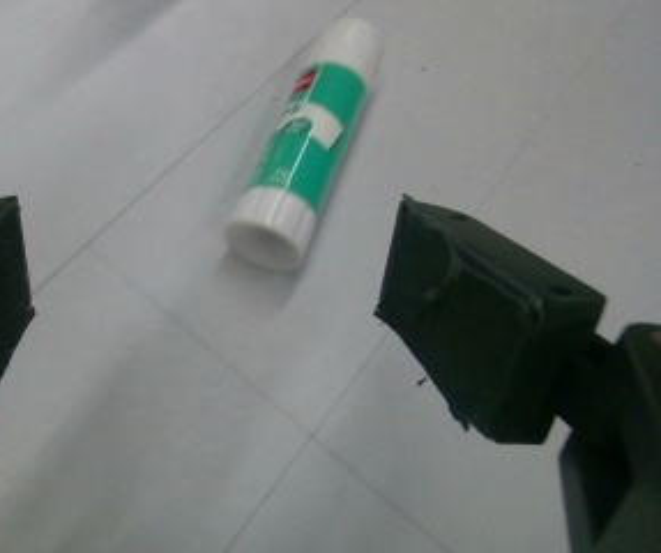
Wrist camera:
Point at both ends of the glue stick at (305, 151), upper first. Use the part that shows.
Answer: (361, 19) and (257, 266)
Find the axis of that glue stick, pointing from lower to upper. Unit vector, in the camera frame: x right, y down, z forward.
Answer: x=0.29, y=-0.85, z=0.44
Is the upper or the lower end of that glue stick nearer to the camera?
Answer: lower
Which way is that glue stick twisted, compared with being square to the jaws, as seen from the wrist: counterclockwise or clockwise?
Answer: CW
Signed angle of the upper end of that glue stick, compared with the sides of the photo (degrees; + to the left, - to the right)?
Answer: -23
